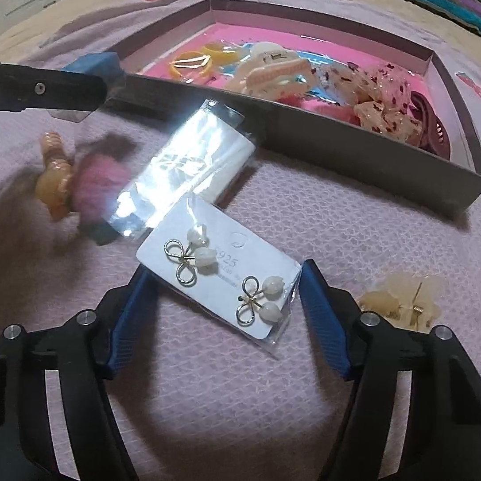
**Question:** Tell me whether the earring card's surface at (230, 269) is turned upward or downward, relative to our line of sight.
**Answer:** up

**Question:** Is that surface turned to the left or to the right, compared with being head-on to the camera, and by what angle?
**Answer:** right by 8°

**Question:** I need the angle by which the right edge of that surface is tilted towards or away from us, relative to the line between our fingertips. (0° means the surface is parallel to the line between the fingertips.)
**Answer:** away by 7°

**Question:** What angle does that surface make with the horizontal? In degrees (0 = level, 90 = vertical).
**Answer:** 16°

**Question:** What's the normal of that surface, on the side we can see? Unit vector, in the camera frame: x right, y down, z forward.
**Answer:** (0.17, -0.25, -0.95)

